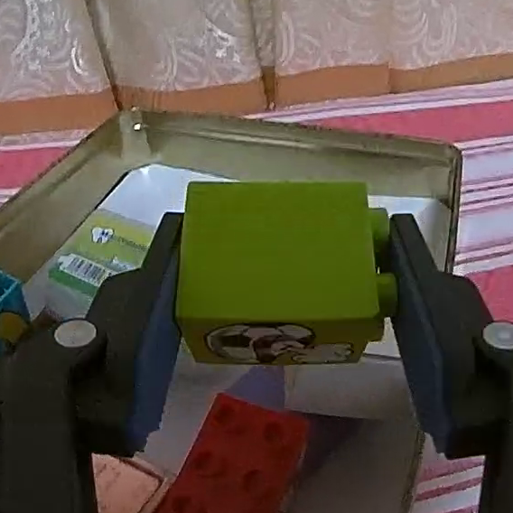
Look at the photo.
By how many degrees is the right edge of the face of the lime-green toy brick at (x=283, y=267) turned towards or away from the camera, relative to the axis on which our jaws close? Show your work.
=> Normal (right, down, forward): x=-0.04, y=-0.40, z=-0.92
Line between the fingertips: x=1.00, y=0.01, z=-0.05
Result: 0°
